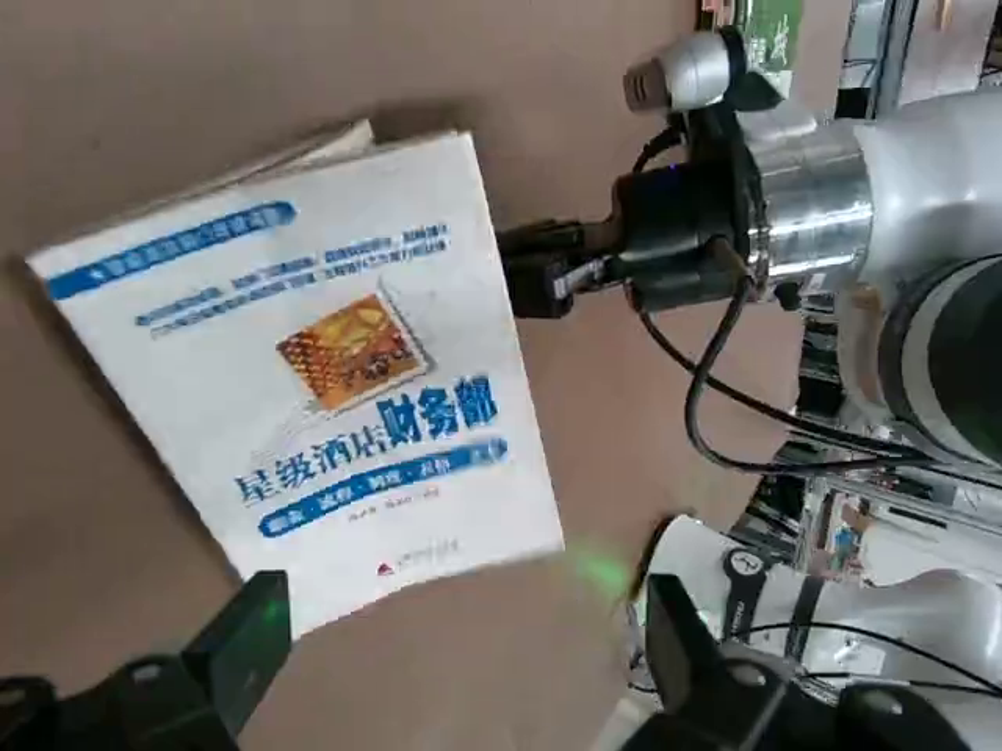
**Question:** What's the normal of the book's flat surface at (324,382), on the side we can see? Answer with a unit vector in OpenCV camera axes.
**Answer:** [0.31, 0.42, -0.86]

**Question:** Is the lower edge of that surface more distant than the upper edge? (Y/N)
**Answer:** Y

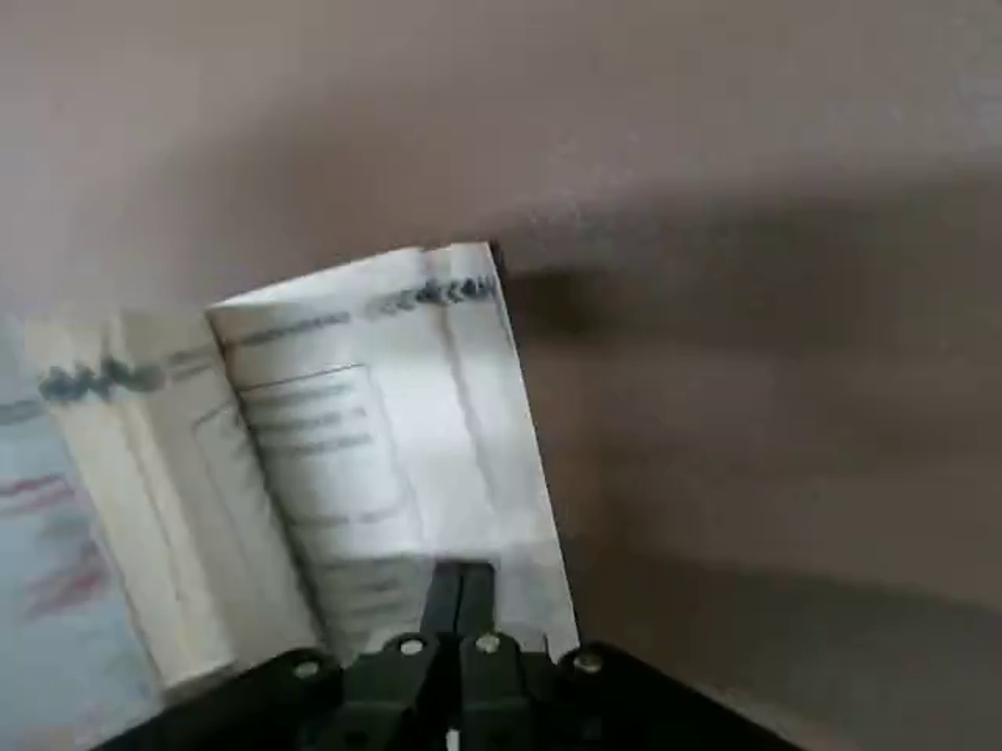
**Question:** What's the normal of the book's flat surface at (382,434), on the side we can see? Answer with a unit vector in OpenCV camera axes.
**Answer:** [-0.18, 0.18, -0.97]

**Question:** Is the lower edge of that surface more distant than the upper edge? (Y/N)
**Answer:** Y

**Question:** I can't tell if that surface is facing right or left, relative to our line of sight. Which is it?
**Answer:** left

